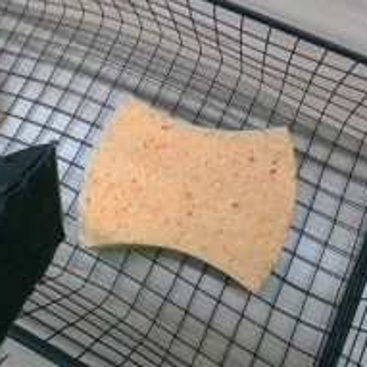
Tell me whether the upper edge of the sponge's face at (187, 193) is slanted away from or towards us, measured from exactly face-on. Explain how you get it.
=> Normal (right, down, forward): x=-0.08, y=-0.22, z=-0.97
Result: Away.
